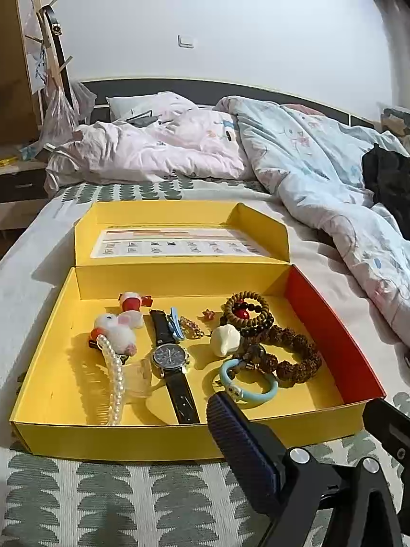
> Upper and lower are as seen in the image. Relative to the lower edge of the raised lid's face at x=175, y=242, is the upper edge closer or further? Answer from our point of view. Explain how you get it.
Normal (right, down, forward): x=0.07, y=-0.93, z=-0.37
Result: further
